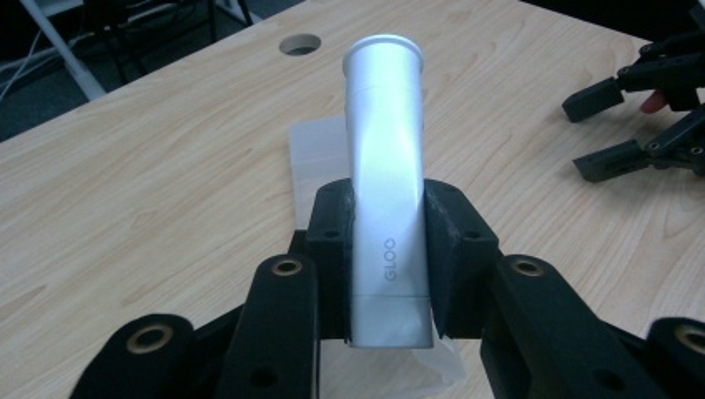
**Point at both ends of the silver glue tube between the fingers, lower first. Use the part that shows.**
<391, 348> and <385, 34>

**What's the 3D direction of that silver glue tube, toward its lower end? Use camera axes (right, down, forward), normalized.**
(-0.01, 0.95, -0.31)

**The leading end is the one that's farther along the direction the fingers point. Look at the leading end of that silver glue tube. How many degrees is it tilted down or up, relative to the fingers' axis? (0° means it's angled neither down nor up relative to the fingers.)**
53 degrees up

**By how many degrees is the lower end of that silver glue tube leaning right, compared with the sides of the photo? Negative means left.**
1

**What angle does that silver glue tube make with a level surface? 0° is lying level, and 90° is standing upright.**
19 degrees

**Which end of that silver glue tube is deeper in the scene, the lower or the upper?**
upper

